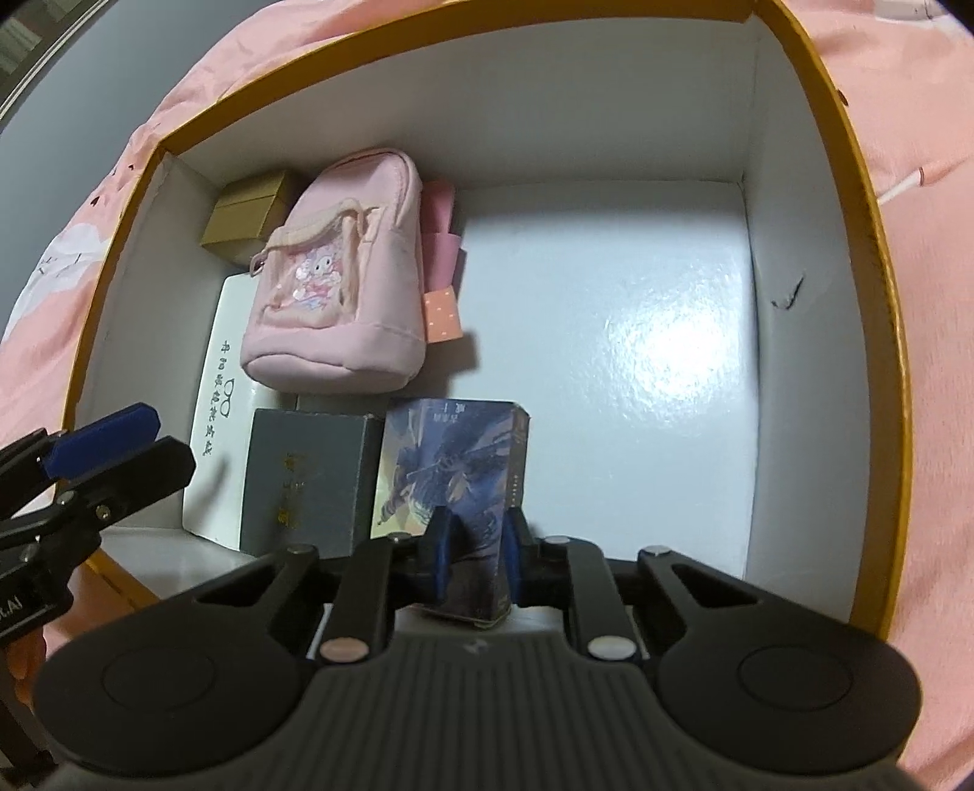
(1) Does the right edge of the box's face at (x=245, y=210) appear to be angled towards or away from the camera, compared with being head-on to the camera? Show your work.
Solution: Normal (right, down, forward): x=-0.29, y=-0.16, z=-0.94
Result: Towards
